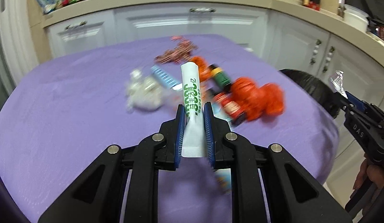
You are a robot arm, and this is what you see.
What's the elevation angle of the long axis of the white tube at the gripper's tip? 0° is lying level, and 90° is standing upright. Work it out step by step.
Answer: Ends: lower x=196, y=157; upper x=190, y=62
Axis, upper to lower (right, down, forward): x=0.05, y=0.90, z=-0.43
Up: x=0.02, y=-0.68, z=-0.73
Result: 17°
